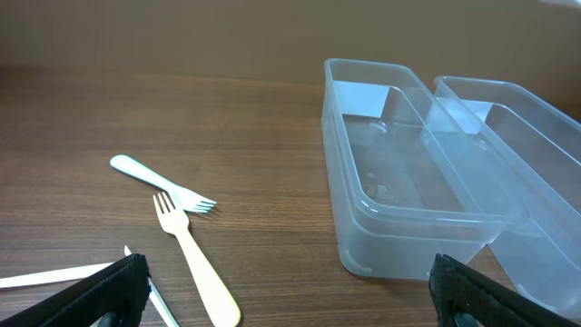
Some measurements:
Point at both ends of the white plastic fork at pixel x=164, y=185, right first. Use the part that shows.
x=211, y=211 and x=113, y=157

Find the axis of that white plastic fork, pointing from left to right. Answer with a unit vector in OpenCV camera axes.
x=0.87, y=0.37, z=-0.34

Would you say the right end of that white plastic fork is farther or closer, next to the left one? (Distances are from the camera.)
Closer

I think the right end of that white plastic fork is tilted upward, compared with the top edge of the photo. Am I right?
No

